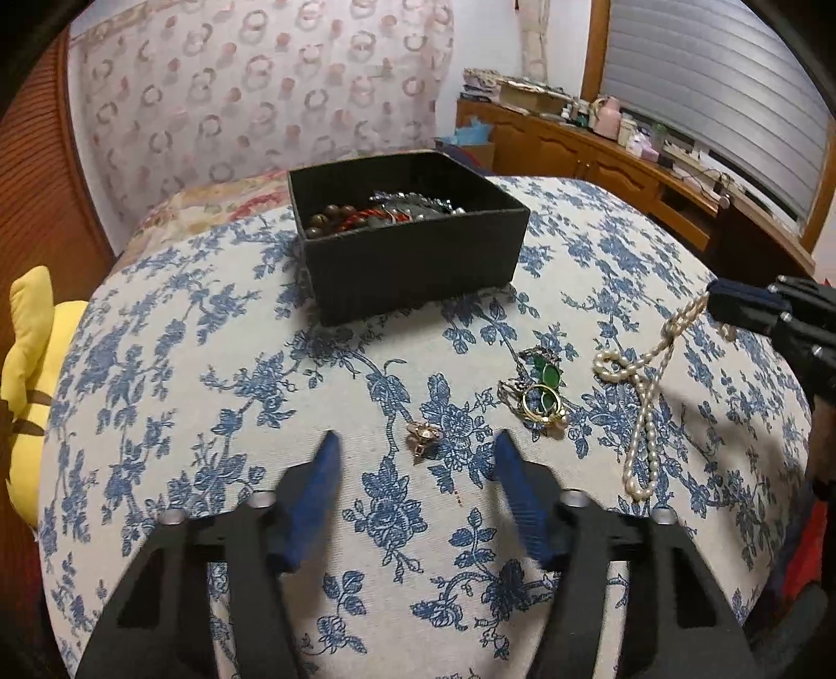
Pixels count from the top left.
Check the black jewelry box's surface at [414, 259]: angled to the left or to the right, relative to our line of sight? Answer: right
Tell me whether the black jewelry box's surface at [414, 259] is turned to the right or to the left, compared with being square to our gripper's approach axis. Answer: right
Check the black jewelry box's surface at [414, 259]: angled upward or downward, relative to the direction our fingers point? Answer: down
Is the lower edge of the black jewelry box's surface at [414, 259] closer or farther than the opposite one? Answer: farther
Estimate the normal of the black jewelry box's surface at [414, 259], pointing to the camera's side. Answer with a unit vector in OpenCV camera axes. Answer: x=0.38, y=0.70, z=-0.60
